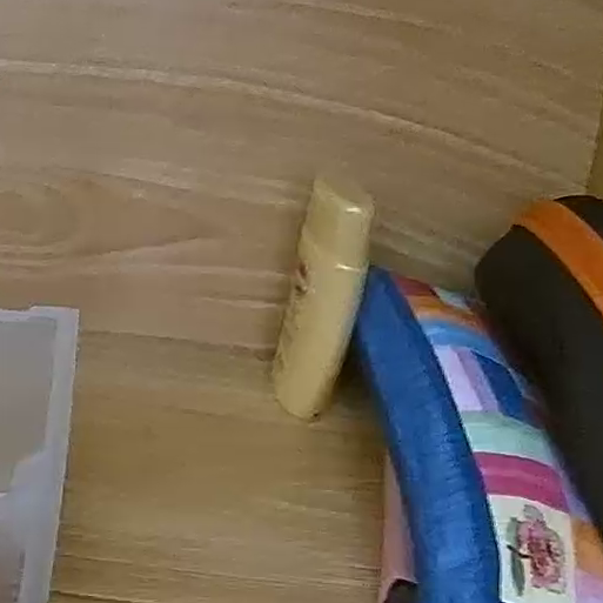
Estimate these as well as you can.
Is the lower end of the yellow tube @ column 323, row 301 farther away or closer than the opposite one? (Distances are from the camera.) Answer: Farther away
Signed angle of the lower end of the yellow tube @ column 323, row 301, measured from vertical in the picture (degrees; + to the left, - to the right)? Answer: 13
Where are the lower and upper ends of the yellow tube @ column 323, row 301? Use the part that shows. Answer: column 293, row 417 and column 345, row 183
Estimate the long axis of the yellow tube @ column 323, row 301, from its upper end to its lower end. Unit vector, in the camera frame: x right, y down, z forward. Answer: (-0.23, 0.86, 0.45)
